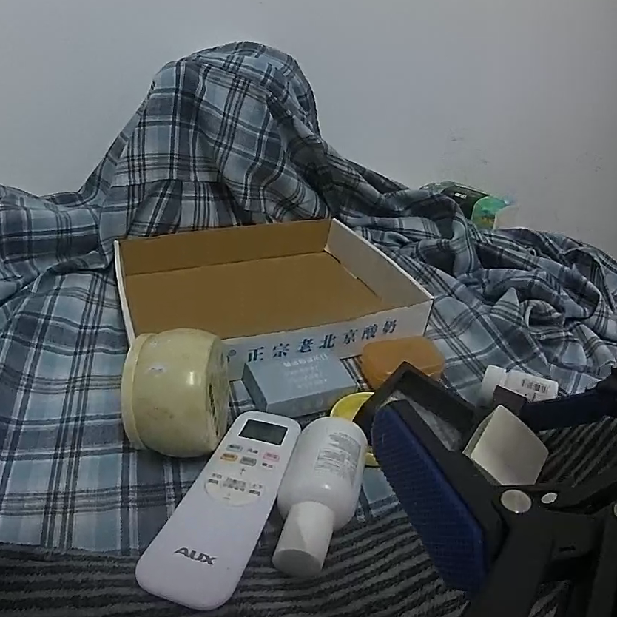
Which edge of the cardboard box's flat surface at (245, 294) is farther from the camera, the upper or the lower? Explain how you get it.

Normal (right, down, forward): x=0.11, y=-0.84, z=-0.54
Result: the upper edge

